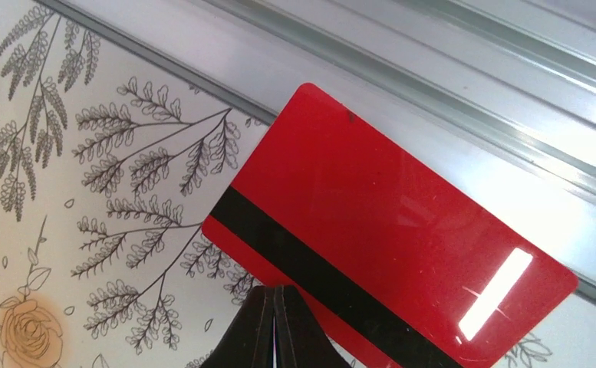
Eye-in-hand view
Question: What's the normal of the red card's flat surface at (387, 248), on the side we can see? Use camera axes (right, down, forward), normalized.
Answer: x=-0.07, y=0.06, z=-1.00

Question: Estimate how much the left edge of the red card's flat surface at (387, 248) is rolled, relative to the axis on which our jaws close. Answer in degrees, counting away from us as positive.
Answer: 6

